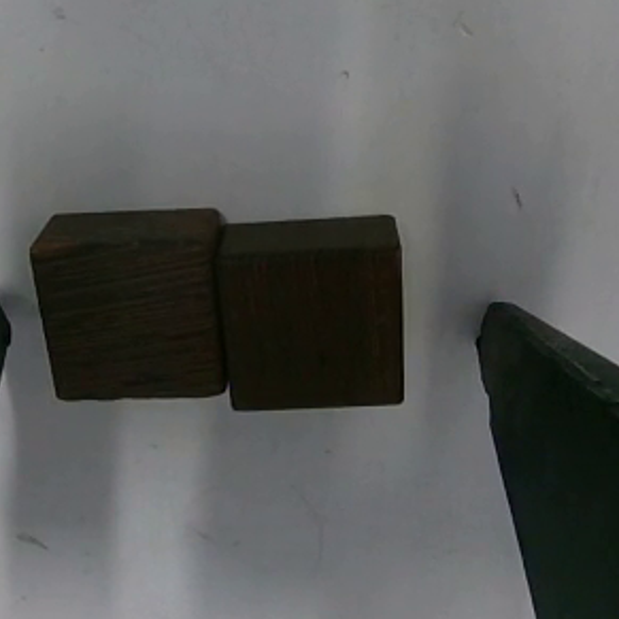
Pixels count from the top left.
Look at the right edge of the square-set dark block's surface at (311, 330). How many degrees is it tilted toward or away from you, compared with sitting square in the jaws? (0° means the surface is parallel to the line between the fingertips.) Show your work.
Normal (right, down, forward): (0.01, 0.45, -0.89)
Line between the fingertips: (1.00, 0.00, 0.04)
Result: 1° toward me
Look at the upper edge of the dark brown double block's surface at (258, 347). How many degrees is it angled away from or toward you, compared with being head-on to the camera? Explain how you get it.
Normal (right, down, forward): (-0.03, 0.44, -0.90)
Result: 28° toward me
